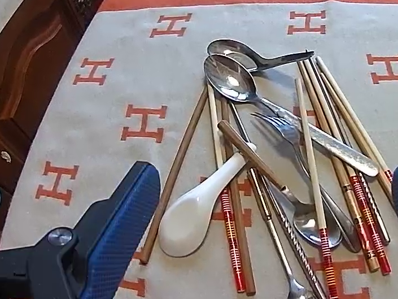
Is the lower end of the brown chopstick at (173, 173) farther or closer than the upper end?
closer
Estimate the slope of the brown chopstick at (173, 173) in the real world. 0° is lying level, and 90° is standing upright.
0 degrees
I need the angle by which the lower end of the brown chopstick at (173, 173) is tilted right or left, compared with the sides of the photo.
left by 21 degrees
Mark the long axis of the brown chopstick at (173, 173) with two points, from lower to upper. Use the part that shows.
(141, 264) and (209, 83)
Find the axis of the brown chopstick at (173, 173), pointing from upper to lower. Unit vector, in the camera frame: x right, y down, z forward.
[-0.31, 0.85, -0.42]
